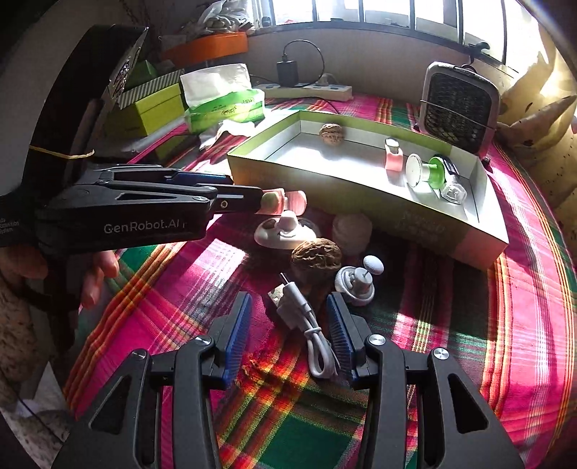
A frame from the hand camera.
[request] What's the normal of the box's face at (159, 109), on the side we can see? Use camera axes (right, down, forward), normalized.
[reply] x=0.90, y=0.26, z=-0.35
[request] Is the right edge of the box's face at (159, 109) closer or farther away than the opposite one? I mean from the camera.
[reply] farther away
